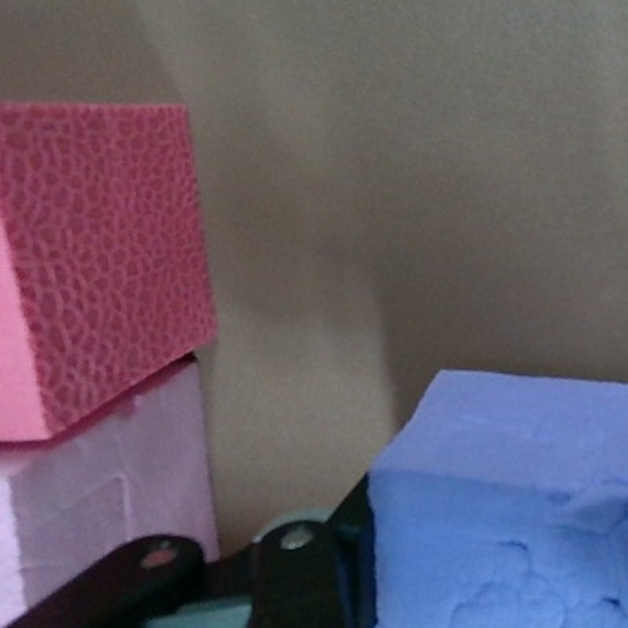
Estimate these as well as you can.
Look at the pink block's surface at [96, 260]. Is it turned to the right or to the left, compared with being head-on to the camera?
Right.
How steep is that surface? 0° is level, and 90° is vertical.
90 degrees.
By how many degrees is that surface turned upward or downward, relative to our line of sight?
3 degrees up.
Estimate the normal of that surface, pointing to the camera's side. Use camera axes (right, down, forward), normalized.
x=0.92, y=-0.02, z=-0.40
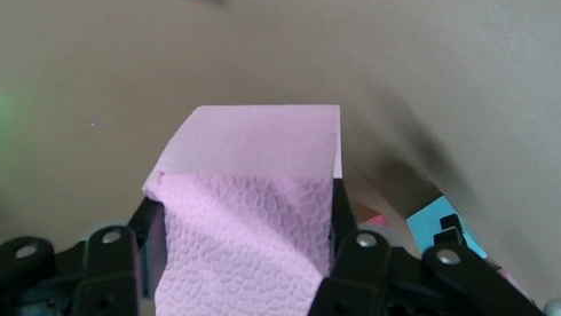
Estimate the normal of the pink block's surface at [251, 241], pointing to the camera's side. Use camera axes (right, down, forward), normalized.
x=-0.12, y=0.35, z=-0.93
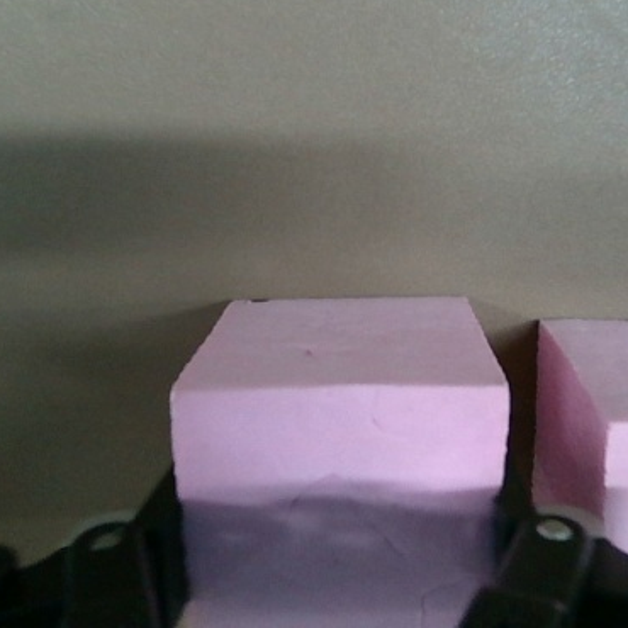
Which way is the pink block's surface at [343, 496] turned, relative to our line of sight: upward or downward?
Down.
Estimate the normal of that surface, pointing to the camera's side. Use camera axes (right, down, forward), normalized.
x=-0.08, y=0.30, z=-0.95
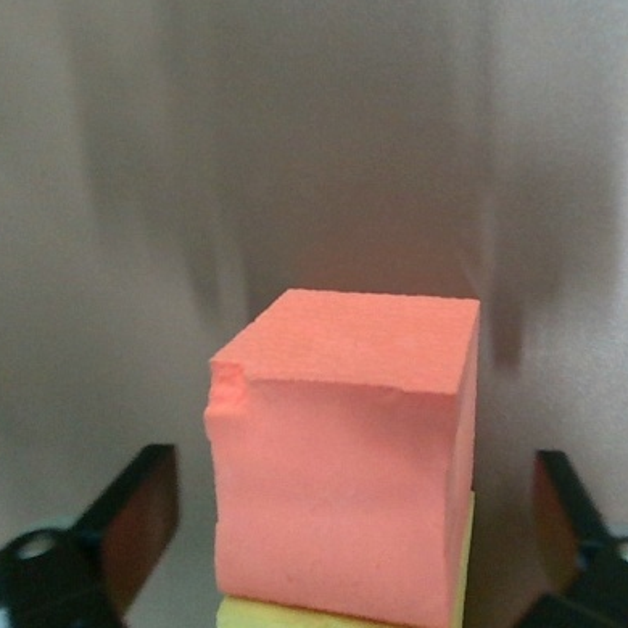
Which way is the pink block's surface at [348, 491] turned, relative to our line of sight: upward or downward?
Down.
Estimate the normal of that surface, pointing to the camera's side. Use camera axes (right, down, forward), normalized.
x=-0.32, y=0.34, z=-0.88
